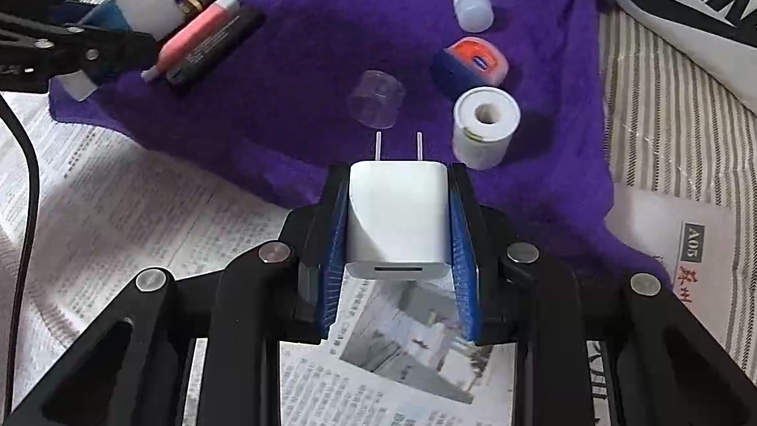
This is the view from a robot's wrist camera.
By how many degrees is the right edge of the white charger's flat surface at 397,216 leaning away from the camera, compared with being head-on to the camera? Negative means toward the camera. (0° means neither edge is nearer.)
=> -2
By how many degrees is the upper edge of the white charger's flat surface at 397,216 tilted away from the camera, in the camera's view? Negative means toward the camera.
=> 12
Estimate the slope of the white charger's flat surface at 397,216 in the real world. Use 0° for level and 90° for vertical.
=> 8°.
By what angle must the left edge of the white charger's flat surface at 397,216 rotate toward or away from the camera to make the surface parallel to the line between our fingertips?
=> Turn it toward the camera by 2°.
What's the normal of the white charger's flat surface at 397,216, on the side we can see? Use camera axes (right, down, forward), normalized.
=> [-0.08, -0.21, -0.97]
